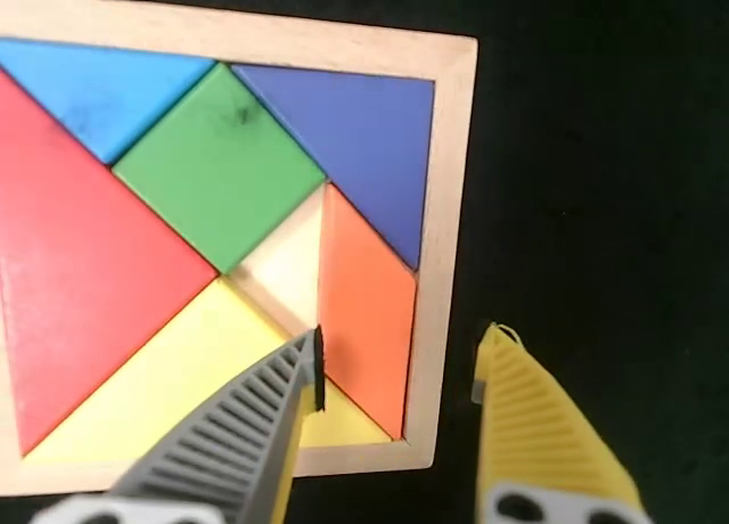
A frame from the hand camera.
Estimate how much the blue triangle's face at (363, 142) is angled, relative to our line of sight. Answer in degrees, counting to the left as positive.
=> -11
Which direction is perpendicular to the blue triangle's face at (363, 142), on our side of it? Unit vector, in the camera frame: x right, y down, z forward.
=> x=0.20, y=0.24, z=-0.95
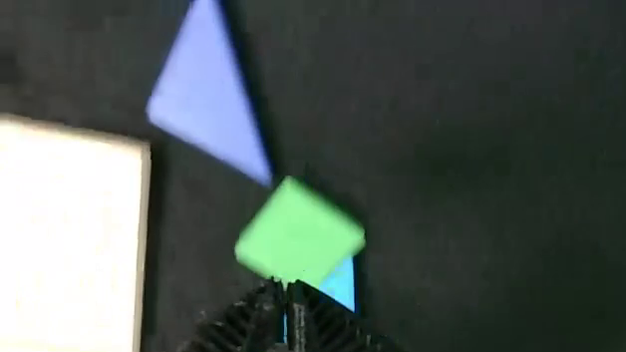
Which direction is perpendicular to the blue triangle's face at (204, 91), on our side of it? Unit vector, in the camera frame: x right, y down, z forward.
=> x=-0.02, y=0.28, z=-0.96
